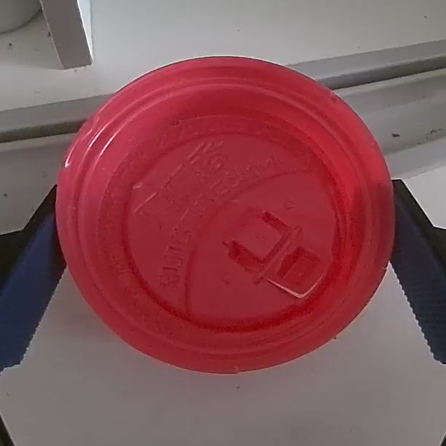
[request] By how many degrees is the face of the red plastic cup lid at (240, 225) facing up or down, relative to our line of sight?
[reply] 7° up
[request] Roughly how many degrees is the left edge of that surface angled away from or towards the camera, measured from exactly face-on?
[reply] 3° towards
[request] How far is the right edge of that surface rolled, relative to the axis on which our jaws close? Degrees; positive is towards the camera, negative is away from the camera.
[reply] 1
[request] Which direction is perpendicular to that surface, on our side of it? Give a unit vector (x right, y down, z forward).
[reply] (0.01, -0.12, -0.99)
